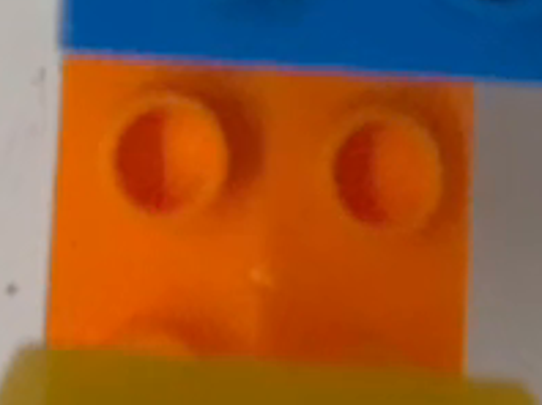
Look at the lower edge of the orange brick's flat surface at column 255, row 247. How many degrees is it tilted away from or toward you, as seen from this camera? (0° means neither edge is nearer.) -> 11 deg away.
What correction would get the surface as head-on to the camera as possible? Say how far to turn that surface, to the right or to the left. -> Turn it 2 deg left.
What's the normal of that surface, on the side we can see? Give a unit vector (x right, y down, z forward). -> x=0.04, y=0.18, z=-0.98
